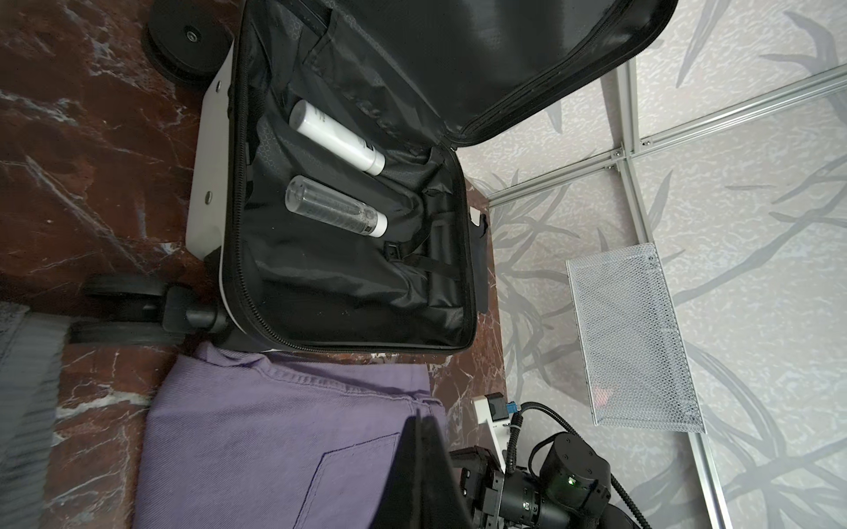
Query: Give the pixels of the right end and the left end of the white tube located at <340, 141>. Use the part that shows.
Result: <383, 169> and <292, 110>
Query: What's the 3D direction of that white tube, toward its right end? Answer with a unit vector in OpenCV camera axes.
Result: [0.58, 0.18, 0.79]
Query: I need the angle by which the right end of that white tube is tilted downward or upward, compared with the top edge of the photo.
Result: Down by 33°.
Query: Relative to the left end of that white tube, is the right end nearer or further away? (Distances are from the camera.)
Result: Further away.
